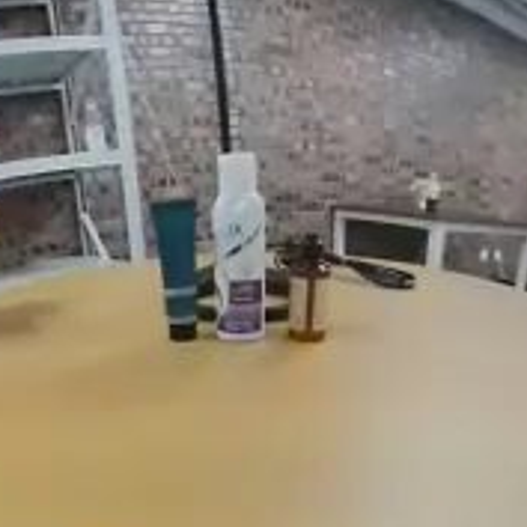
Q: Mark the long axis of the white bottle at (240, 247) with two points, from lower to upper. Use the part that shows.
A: (240, 337) and (236, 152)
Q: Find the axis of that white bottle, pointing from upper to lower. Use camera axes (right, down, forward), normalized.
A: x=0.00, y=1.00, z=0.07
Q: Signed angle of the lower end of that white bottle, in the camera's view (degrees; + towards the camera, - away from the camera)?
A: -2
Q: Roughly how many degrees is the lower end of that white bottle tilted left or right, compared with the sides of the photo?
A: 1 degree right
